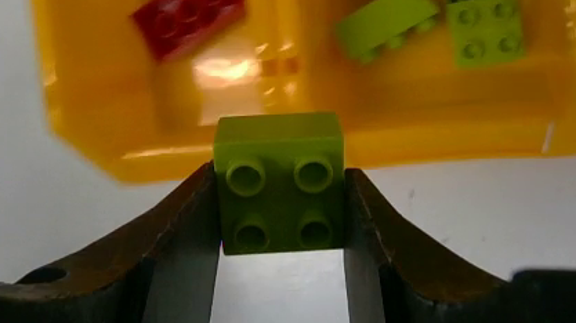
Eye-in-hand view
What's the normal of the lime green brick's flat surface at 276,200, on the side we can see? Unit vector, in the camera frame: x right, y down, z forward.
(0.02, 0.39, -0.92)
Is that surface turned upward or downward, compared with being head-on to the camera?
Downward.
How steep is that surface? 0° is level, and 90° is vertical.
20 degrees.
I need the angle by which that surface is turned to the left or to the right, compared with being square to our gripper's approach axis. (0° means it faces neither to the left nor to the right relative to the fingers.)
To the right by 4 degrees.
